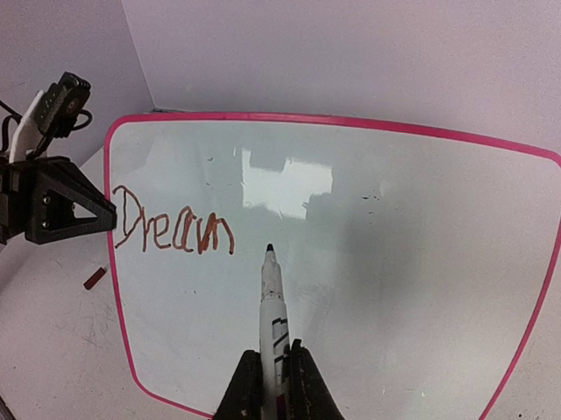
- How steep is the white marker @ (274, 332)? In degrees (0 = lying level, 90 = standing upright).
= 17 deg
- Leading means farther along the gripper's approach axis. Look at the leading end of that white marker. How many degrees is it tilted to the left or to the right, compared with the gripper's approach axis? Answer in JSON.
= {"direction": "left", "degrees": 1}
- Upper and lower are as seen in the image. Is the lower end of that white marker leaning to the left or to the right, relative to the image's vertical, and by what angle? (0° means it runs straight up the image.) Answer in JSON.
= {"direction": "right", "degrees": 1}
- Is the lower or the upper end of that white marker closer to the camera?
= lower
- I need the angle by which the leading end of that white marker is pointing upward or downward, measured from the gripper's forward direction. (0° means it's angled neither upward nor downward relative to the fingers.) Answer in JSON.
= {"direction": "up", "degrees": 3}
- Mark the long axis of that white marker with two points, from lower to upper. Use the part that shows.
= (275, 419) and (272, 244)
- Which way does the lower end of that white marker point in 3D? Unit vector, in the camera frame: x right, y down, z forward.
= [0.03, 0.49, -0.87]
